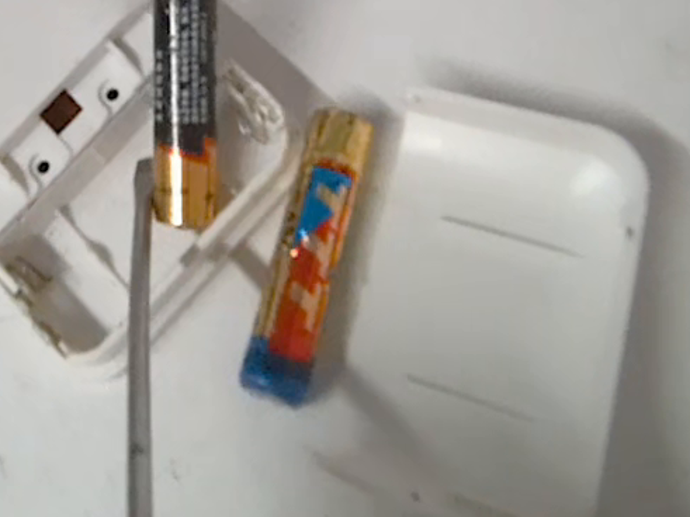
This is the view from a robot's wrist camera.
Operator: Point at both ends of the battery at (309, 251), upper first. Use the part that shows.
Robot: (346, 111) and (270, 397)
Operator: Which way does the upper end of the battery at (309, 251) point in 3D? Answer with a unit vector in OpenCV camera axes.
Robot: (0.27, -0.95, 0.18)
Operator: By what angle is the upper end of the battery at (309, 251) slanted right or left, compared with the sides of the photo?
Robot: right by 15 degrees
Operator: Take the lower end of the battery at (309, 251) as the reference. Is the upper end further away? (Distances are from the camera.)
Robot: yes
